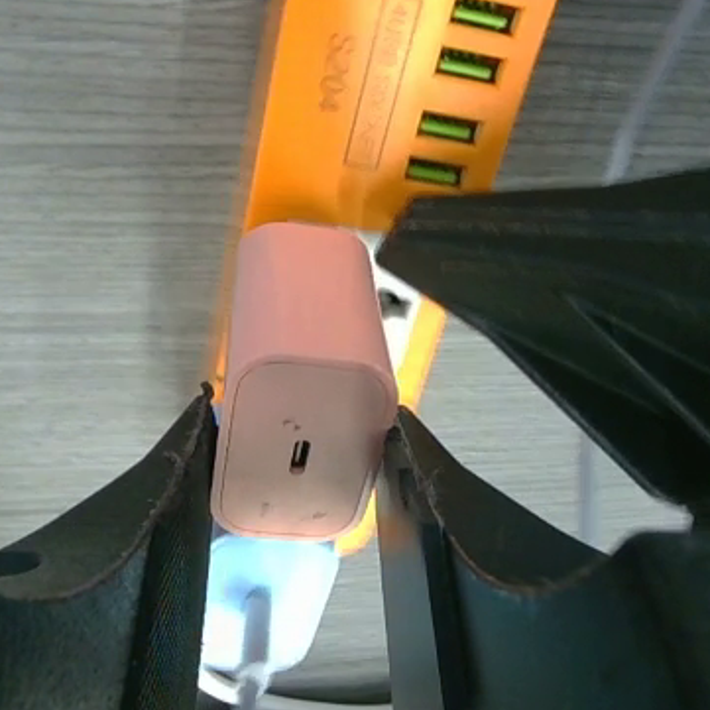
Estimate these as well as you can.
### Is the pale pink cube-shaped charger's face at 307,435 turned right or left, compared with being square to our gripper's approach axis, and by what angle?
4° right

